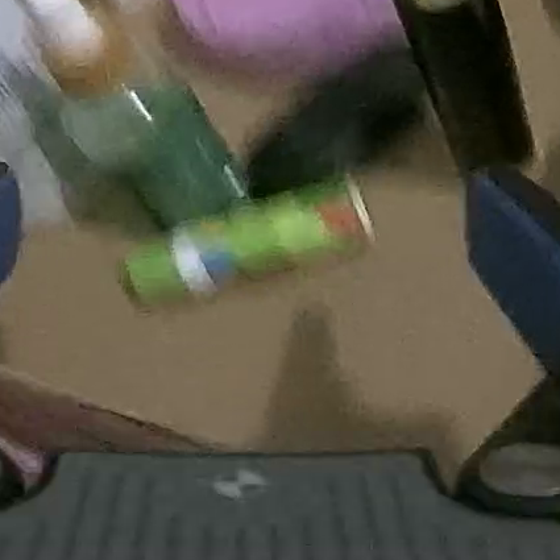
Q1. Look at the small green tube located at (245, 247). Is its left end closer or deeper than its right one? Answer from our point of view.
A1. Deeper

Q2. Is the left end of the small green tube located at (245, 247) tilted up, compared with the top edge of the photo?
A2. Nope

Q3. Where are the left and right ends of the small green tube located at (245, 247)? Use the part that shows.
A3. (123, 286) and (366, 204)

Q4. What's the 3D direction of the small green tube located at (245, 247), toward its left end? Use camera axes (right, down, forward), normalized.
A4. x=-0.94, y=0.32, z=0.13

